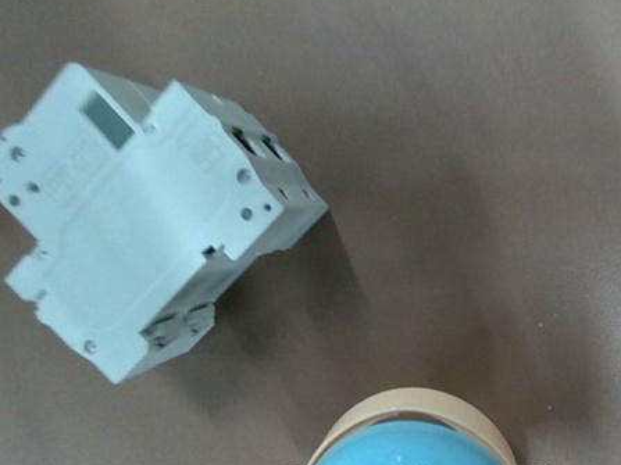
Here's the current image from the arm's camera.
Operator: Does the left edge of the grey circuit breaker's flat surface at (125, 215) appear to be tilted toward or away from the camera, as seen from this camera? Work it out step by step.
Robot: Normal (right, down, forward): x=-0.35, y=0.05, z=-0.93
Result: away
